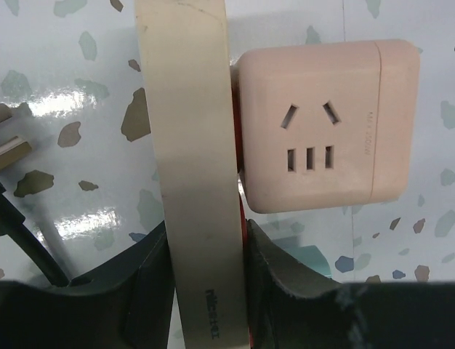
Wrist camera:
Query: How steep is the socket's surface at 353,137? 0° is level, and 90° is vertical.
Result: 11°
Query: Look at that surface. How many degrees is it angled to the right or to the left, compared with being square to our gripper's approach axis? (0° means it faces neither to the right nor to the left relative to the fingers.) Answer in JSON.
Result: {"direction": "right", "degrees": 1}
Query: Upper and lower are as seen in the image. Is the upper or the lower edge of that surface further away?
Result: lower
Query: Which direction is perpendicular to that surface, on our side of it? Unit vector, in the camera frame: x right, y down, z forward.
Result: x=0.03, y=0.28, z=-0.96
